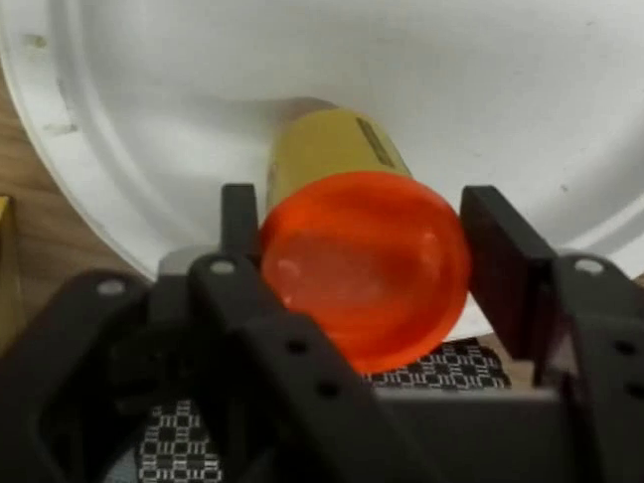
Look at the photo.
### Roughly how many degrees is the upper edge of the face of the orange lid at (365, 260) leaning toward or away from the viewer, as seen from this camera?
toward the viewer by 25°

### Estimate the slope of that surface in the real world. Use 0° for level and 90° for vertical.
14°

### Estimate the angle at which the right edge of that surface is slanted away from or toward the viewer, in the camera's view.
away from the viewer by 7°

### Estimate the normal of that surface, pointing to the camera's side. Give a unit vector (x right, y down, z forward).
x=0.07, y=0.40, z=-0.91

